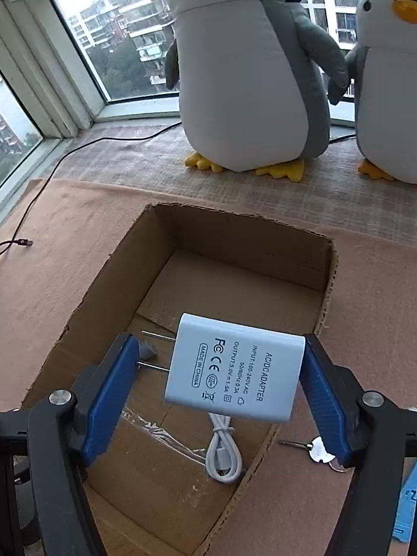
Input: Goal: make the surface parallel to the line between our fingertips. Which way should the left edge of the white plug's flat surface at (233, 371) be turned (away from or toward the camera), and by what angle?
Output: 0 deg
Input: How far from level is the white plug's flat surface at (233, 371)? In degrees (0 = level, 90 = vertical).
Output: 22 deg
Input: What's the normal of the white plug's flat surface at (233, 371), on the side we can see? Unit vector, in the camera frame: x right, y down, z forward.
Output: x=-0.03, y=-0.24, z=-0.97
